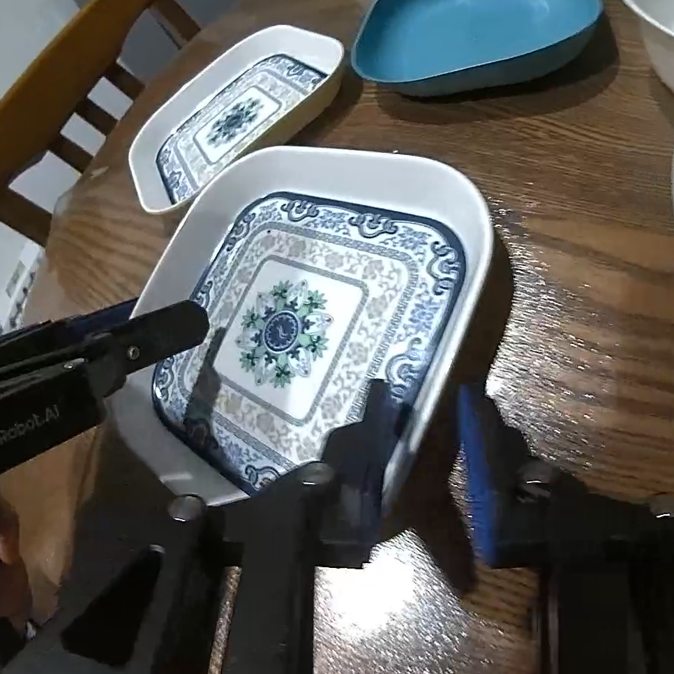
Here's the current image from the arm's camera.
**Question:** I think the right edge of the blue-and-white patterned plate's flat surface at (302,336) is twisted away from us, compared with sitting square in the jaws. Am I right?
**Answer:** no

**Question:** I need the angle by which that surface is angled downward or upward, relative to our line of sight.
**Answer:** up by 21 degrees

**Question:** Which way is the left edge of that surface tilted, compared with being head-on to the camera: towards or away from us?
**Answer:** away

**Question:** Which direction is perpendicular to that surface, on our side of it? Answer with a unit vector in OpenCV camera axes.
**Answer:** x=-0.42, y=-0.31, z=-0.85

